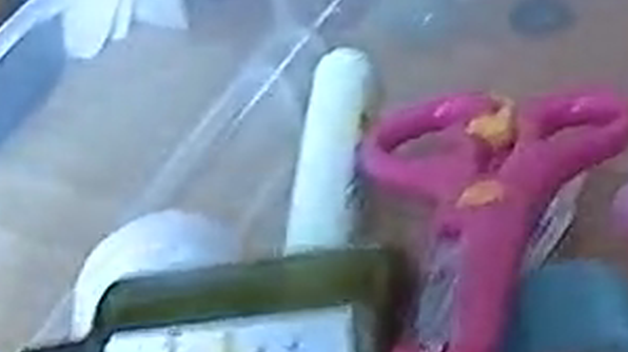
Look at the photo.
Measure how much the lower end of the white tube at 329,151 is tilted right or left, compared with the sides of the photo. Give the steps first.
Ends: lower 315,254; upper 345,48
Result: 8 degrees left
